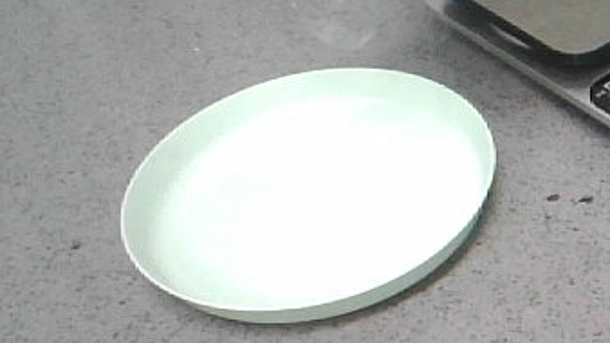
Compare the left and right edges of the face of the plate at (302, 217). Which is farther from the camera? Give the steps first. Normal (right, down, forward): x=-0.29, y=-0.75, z=-0.59
Result: The left edge.
